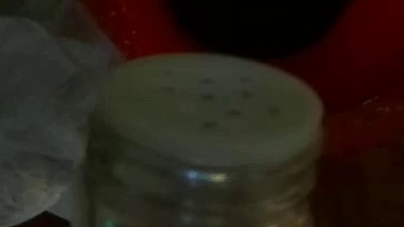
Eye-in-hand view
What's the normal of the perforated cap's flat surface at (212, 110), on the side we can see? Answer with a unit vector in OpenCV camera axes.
[0.09, -0.87, -0.49]
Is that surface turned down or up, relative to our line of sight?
Up
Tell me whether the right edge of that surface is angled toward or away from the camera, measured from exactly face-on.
Away
